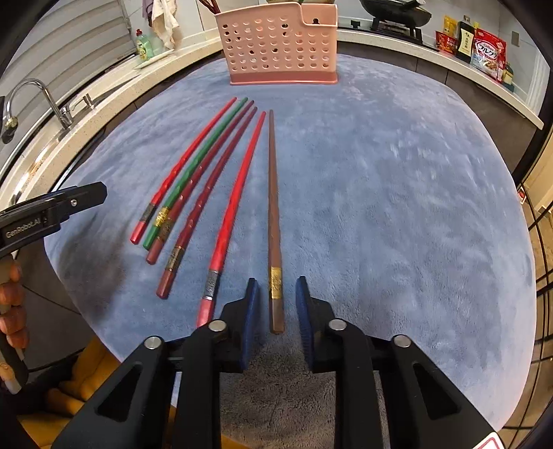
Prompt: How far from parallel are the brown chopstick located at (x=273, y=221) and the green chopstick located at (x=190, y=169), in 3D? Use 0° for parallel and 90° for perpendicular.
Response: 16°.

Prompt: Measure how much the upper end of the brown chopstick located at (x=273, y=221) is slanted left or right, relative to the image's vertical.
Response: 1° left.

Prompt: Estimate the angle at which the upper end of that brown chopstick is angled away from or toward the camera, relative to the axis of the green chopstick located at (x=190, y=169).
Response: 4° away.

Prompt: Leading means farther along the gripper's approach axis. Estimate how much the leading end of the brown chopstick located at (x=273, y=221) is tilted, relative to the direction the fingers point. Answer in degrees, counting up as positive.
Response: 44

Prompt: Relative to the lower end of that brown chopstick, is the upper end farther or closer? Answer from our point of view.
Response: Farther.

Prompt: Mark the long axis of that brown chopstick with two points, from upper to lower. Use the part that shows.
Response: (x=271, y=109) and (x=276, y=333)

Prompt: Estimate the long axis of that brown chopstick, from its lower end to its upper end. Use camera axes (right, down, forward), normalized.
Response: [-0.03, -0.84, 0.54]

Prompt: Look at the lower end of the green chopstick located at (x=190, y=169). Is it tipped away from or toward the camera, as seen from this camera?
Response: Toward.

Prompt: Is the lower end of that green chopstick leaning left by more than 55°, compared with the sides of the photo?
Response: No.

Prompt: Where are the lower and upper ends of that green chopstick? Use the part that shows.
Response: (x=145, y=248) and (x=247, y=97)

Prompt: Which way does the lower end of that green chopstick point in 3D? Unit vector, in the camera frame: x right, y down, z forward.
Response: [-0.25, 0.83, -0.51]

